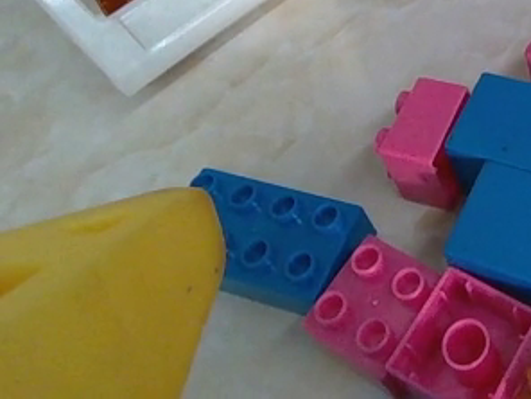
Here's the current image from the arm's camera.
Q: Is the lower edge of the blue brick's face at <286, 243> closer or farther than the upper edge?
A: Closer
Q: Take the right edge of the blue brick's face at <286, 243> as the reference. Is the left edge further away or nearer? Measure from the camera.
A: Further away
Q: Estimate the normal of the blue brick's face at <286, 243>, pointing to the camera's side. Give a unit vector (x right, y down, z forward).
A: [-0.40, -0.48, -0.78]
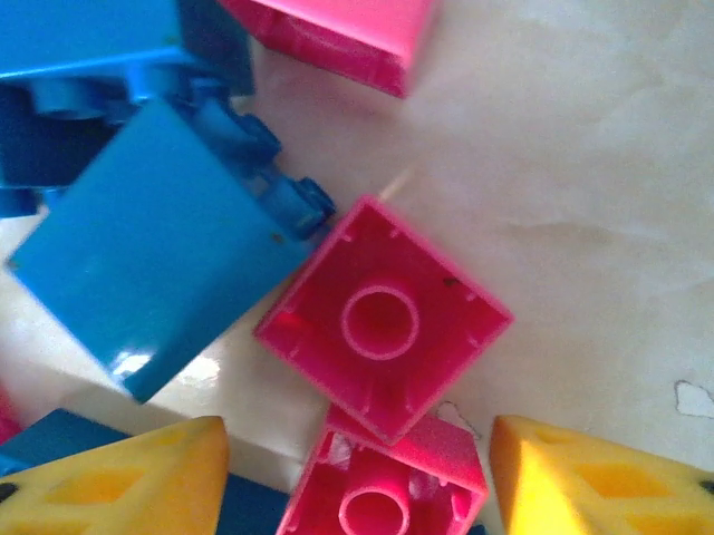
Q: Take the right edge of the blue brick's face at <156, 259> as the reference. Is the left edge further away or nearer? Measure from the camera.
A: Further away
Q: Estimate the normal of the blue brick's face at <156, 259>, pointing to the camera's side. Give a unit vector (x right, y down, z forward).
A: [-0.10, 0.19, -0.98]
